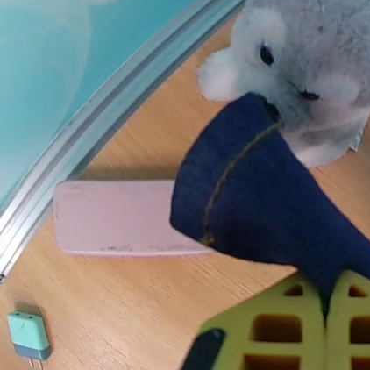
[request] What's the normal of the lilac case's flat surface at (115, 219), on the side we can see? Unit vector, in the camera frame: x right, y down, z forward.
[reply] [-0.01, -0.11, -0.99]
